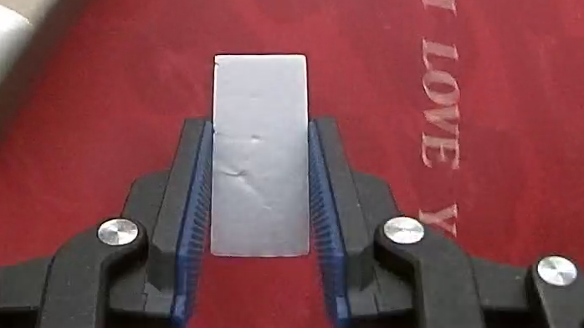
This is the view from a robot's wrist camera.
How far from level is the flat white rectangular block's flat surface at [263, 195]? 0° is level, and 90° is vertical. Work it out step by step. Normal (right, down, forward): [0.08, 0.02, -1.00]
Up: [0.28, -0.15, -0.95]
Result: 15 degrees.
